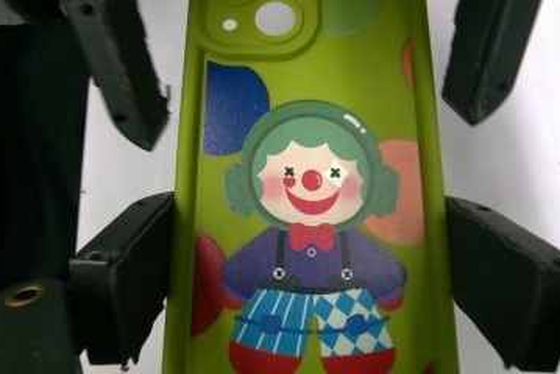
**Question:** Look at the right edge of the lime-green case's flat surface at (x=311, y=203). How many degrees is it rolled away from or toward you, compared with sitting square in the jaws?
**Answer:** 1° toward

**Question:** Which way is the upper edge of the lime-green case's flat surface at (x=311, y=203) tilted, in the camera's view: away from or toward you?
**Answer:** away

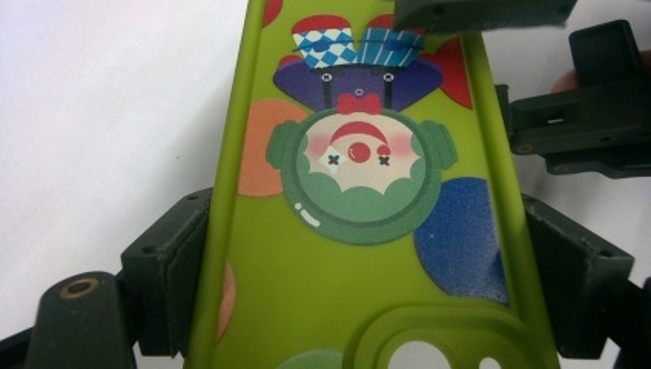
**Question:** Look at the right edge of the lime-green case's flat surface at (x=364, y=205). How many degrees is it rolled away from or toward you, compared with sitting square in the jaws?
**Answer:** 2° toward

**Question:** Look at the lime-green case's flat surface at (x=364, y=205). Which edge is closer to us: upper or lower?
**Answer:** lower

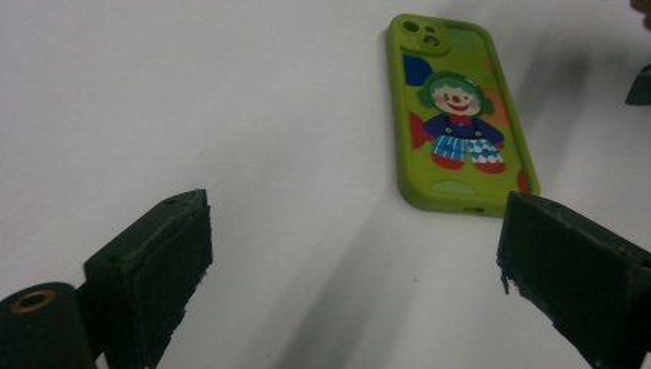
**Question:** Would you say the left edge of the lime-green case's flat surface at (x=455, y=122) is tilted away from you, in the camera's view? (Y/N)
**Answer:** N

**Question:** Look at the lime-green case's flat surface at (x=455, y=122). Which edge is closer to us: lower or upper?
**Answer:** lower

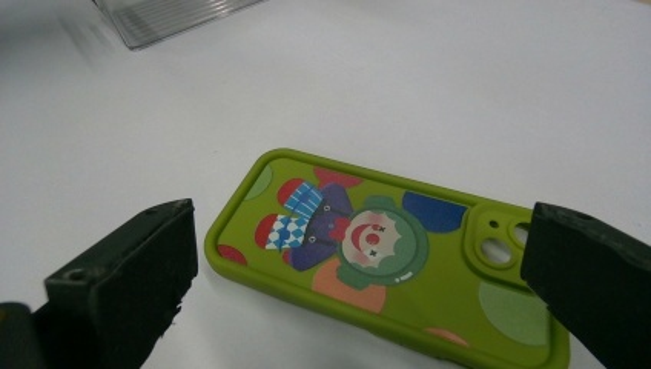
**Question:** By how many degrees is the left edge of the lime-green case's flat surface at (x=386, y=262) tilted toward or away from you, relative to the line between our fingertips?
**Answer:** 4° away

